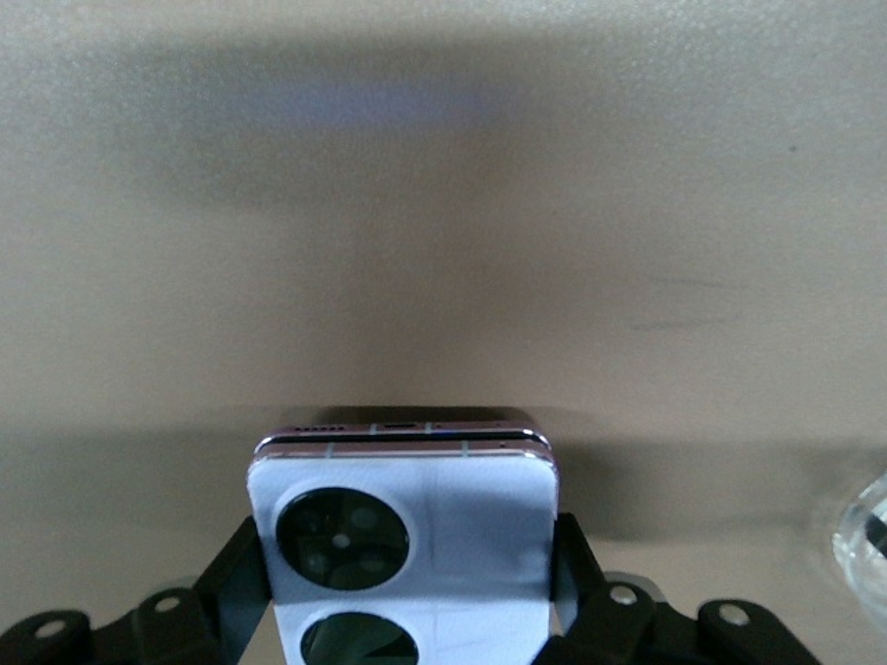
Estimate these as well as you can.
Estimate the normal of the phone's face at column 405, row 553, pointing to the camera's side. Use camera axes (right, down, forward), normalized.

[-0.01, 0.35, -0.94]

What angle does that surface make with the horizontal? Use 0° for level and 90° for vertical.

7°

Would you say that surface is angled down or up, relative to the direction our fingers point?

down

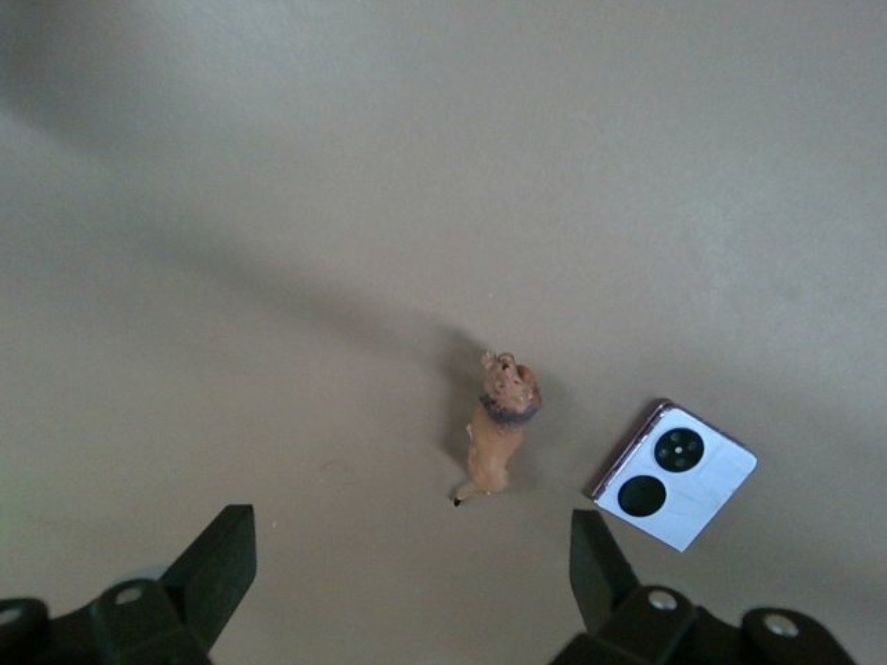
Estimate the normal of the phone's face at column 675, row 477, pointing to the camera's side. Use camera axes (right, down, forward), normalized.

[-0.05, 0.24, -0.97]

